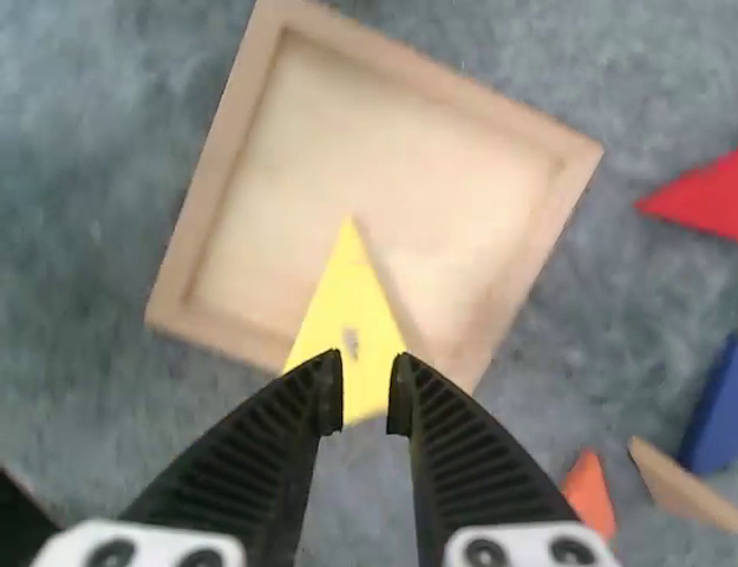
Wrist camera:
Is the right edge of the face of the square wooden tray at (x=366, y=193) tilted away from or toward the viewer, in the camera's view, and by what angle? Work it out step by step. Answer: Normal (right, down, forward): x=0.03, y=0.27, z=-0.96
Result: Away by 2 degrees.
